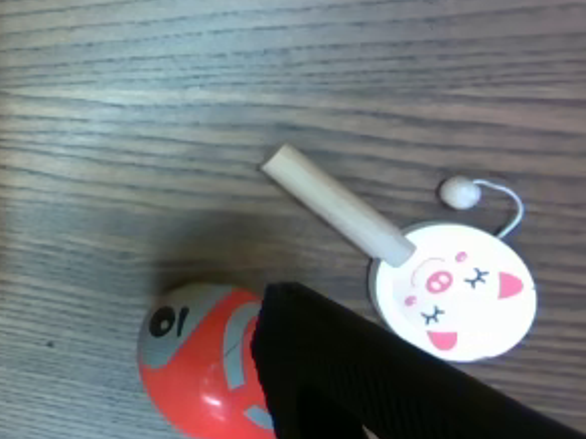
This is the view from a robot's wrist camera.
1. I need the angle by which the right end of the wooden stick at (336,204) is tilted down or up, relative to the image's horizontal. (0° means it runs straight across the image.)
Down by 38 degrees
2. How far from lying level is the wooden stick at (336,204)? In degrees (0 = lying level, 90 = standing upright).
1 degree
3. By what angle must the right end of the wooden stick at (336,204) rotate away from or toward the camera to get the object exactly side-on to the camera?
Turn it toward the camera by 12 degrees
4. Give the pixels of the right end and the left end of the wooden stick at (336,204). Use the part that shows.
(406,260) and (273,154)
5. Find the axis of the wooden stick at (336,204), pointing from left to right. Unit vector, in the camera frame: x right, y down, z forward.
(0.73, 0.65, 0.19)
